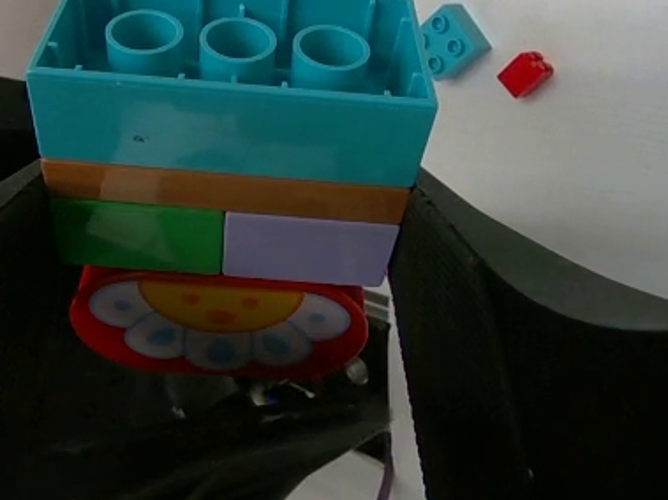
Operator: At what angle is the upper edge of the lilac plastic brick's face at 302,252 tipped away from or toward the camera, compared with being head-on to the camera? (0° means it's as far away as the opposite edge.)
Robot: 47 degrees toward
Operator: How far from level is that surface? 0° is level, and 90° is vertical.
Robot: 50 degrees
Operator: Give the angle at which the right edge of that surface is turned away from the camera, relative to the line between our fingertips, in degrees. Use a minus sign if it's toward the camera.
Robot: 0
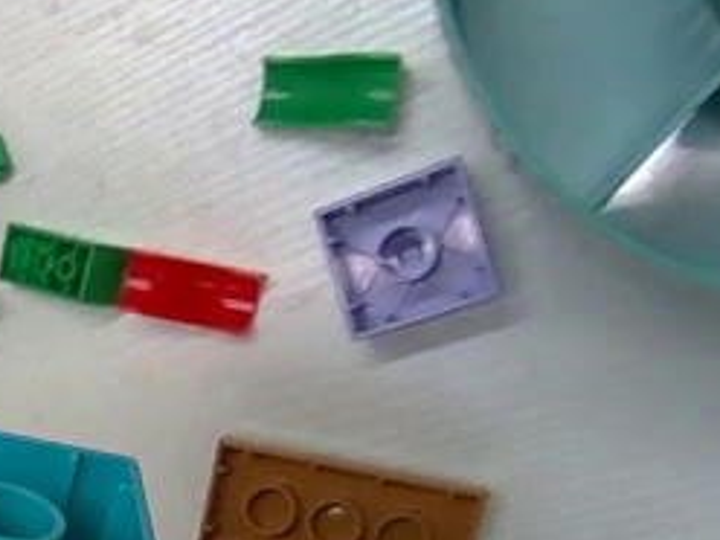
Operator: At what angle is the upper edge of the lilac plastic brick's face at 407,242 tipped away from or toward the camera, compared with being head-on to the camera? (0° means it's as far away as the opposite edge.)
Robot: 10 degrees toward
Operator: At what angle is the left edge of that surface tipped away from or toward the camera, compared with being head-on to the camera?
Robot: 6 degrees away
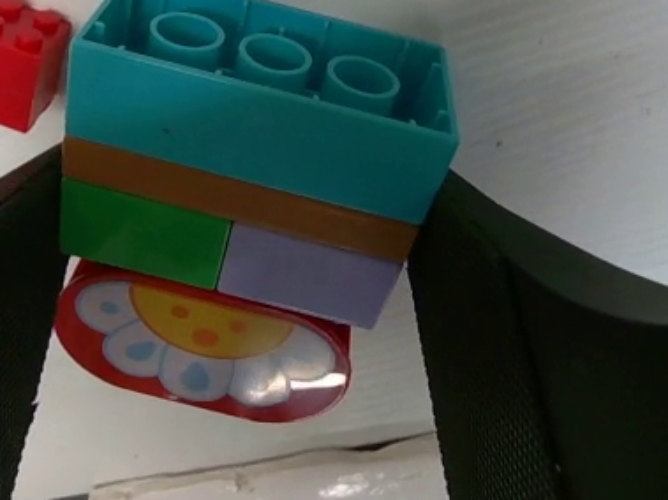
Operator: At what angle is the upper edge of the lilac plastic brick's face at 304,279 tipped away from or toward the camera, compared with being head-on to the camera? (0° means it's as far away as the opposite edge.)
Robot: 45 degrees toward
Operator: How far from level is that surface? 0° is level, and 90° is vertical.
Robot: 2 degrees
